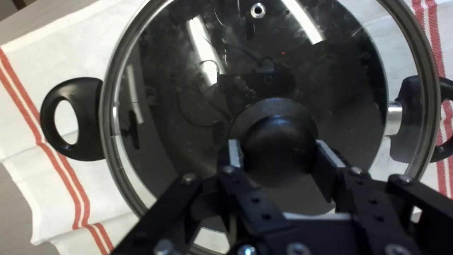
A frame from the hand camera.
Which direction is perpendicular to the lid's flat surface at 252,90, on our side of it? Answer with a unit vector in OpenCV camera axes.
x=0.00, y=0.26, z=-0.96

